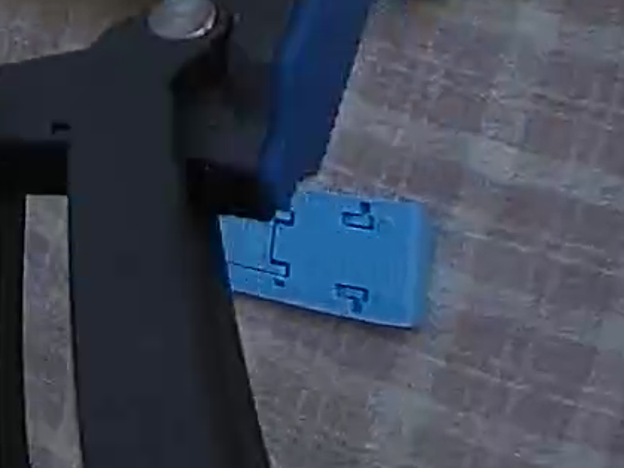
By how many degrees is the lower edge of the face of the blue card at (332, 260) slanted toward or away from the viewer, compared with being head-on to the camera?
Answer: Away by 3°.
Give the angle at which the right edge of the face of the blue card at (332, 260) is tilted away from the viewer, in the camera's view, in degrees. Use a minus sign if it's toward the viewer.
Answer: -28
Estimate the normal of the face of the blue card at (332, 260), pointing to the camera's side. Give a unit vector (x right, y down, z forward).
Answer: x=-0.48, y=0.01, z=-0.88
